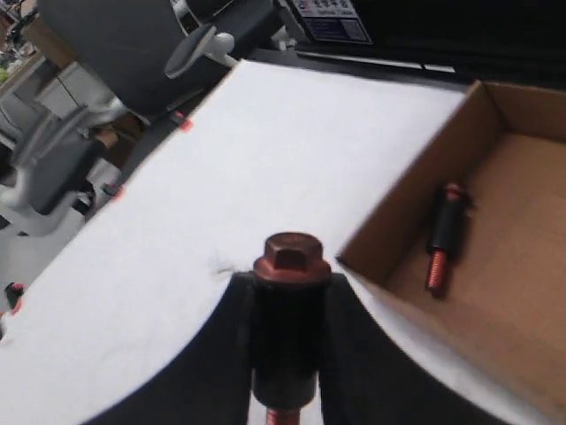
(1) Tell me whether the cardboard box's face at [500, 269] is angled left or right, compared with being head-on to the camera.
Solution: left
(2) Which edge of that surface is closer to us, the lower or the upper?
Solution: the lower edge
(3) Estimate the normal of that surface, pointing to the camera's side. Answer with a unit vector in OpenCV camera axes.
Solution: x=-0.56, y=-0.55, z=-0.62
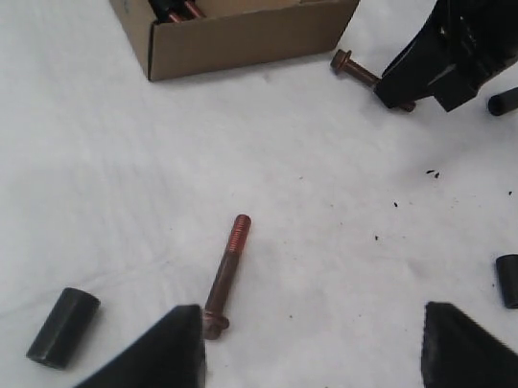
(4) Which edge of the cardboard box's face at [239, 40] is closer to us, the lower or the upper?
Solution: the upper edge
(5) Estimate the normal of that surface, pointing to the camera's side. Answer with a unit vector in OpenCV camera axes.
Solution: x=0.43, y=0.84, z=-0.32
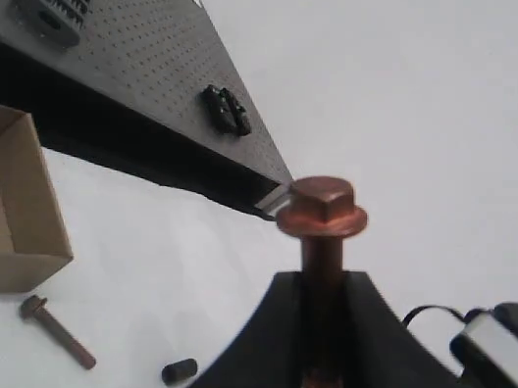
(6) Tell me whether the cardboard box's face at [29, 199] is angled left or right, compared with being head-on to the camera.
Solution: left
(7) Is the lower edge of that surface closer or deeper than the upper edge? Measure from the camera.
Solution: closer
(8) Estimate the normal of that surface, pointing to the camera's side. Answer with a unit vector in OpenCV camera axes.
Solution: x=-0.44, y=-0.19, z=-0.88
